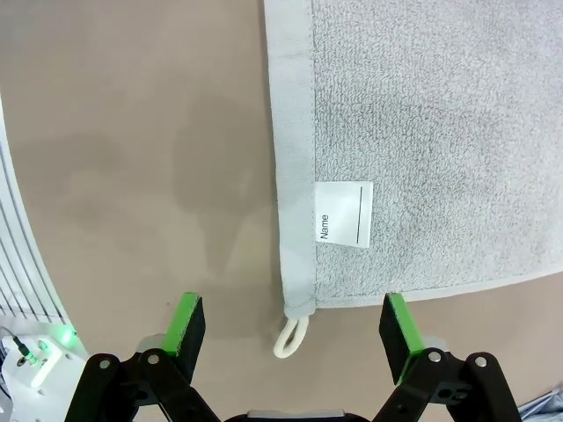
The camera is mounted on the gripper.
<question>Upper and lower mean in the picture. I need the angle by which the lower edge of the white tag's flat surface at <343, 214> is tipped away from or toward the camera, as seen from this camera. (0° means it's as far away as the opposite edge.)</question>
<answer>24 deg away from the camera.</answer>
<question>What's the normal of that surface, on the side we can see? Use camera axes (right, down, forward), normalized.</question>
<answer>(0.02, 0.39, -0.92)</answer>
